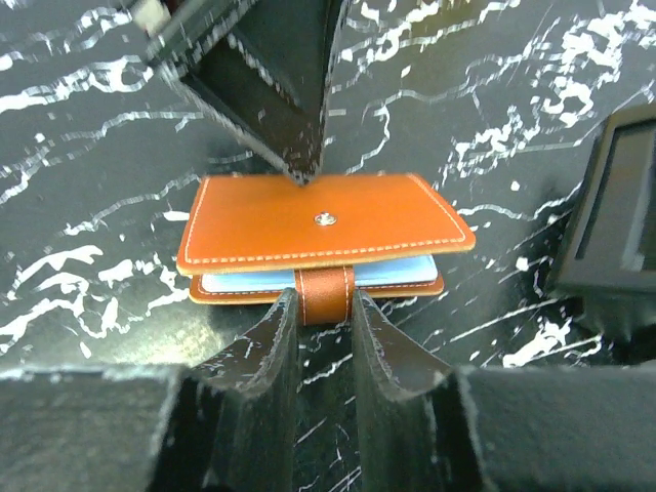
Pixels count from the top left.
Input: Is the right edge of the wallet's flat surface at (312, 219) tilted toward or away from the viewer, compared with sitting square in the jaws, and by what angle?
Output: 1 degree away
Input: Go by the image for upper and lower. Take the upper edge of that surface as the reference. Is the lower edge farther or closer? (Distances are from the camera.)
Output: closer
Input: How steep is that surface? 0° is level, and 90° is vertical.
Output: 29 degrees
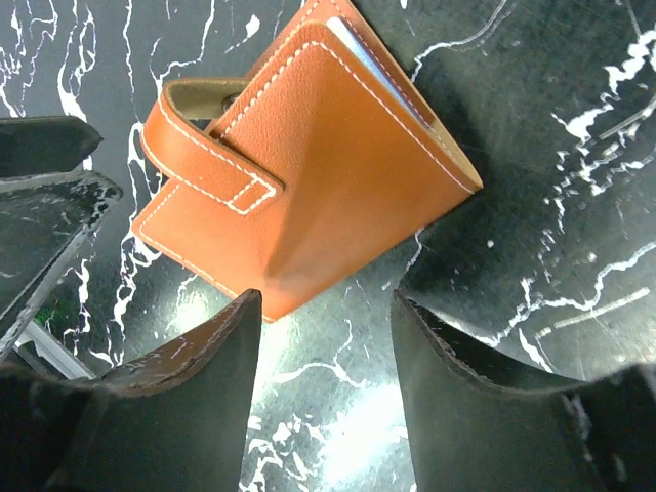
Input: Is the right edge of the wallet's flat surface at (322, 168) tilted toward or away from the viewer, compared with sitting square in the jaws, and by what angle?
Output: 2 degrees toward
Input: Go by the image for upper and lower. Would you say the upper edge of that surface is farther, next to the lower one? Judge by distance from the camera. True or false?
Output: false
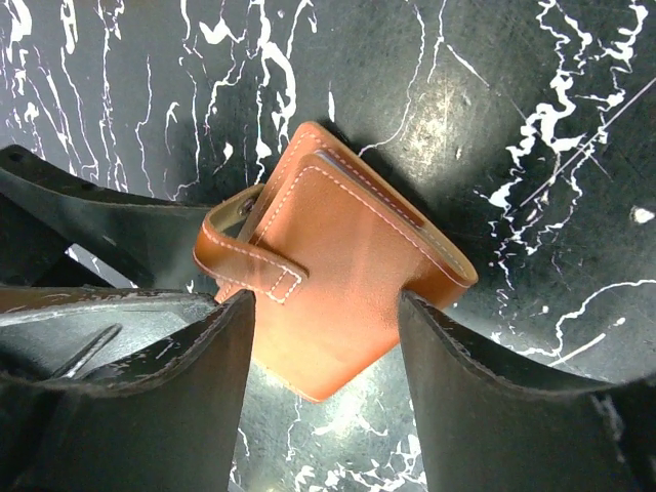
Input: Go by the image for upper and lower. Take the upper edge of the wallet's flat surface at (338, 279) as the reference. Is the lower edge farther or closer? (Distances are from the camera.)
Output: farther
